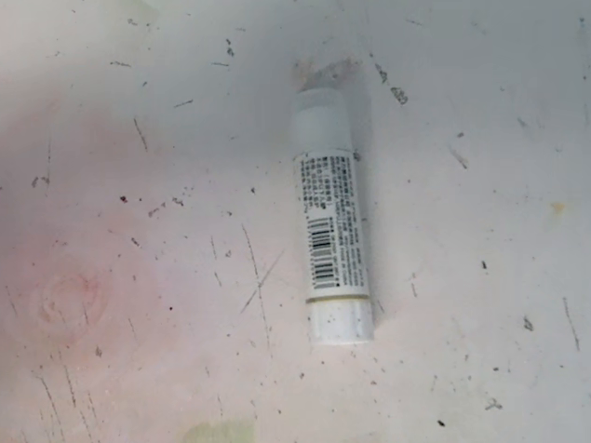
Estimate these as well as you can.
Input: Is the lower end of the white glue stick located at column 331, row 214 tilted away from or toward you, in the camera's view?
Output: toward
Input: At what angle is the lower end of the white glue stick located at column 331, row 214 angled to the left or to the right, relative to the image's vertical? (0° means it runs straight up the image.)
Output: 6° right
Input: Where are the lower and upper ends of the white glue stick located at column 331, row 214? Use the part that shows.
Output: column 344, row 344 and column 318, row 87
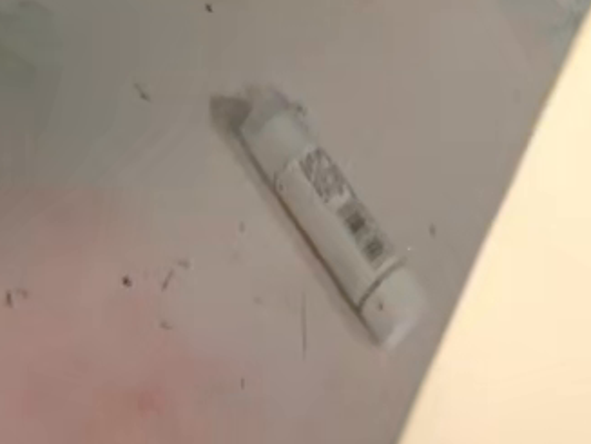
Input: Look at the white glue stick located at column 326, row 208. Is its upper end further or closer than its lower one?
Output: further
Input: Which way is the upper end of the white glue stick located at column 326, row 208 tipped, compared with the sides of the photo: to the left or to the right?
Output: left
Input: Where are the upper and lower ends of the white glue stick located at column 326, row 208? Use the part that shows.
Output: column 249, row 94 and column 409, row 331
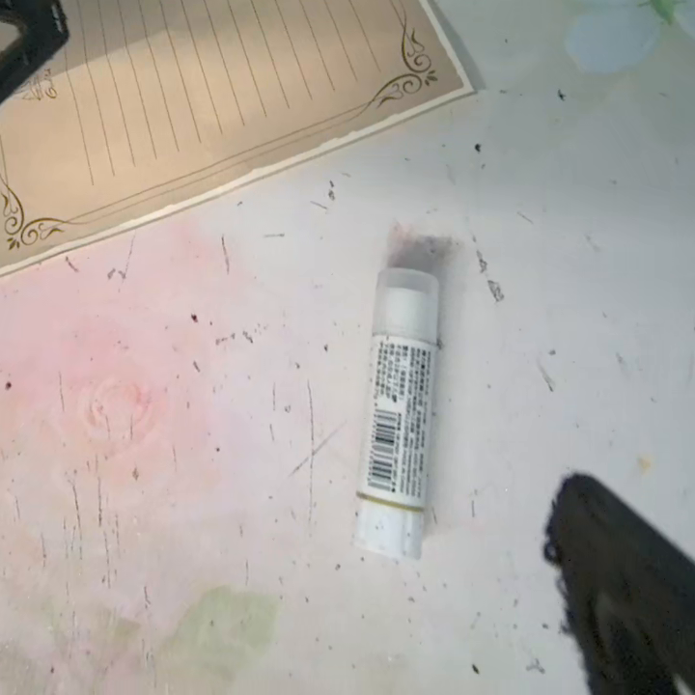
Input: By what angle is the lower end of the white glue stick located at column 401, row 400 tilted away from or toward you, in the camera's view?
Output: 4° toward
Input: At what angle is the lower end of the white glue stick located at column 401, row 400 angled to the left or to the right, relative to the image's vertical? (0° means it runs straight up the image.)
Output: 3° left
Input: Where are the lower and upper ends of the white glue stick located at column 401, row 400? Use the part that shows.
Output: column 392, row 557 and column 408, row 261
